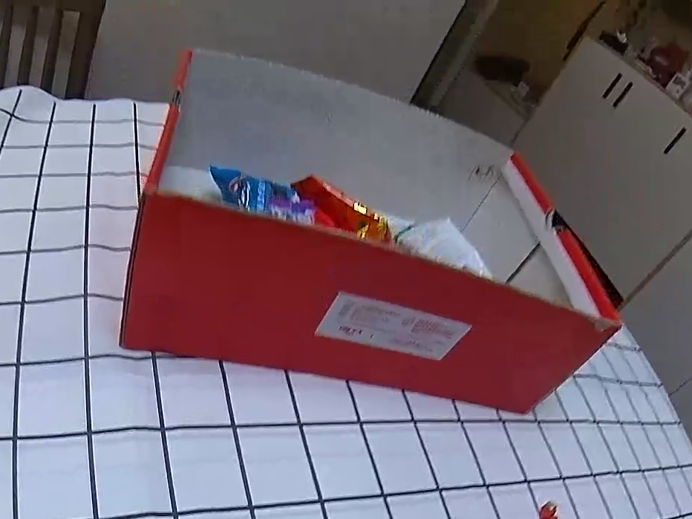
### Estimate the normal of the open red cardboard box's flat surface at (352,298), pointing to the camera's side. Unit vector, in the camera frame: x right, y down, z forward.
x=0.09, y=0.68, z=-0.72

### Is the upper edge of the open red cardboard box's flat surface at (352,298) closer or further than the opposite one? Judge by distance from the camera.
closer

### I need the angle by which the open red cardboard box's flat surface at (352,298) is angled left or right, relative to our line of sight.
right by 8 degrees

